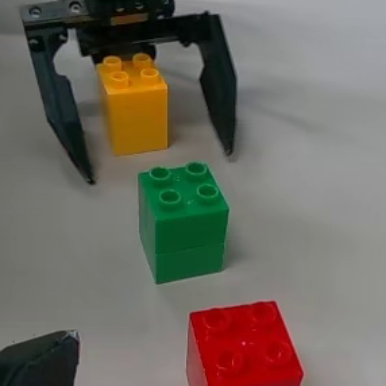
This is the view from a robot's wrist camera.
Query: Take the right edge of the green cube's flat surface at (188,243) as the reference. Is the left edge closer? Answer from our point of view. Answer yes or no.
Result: yes
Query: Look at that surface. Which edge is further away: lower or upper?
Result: the lower edge
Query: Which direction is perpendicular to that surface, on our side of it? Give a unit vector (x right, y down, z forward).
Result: [0.28, 0.62, -0.73]
